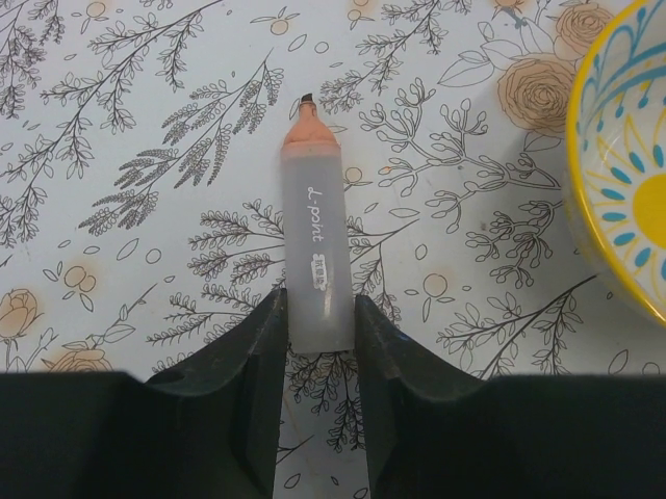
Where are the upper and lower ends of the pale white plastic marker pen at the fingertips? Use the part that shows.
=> <308, 95> and <320, 351>
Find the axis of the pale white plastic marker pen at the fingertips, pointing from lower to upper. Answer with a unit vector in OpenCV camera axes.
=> (-0.05, -0.99, 0.09)
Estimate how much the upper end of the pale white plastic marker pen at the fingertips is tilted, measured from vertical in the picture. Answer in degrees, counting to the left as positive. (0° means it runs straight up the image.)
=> 3
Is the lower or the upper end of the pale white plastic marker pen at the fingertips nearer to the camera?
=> Lower
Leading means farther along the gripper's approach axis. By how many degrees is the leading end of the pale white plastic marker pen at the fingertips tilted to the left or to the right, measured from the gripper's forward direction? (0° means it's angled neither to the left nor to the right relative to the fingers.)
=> Left by 4 deg
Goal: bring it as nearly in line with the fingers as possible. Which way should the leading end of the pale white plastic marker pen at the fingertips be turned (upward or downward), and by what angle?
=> Turn it down by 35 deg
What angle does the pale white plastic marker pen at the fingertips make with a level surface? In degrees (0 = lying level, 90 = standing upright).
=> 9 deg
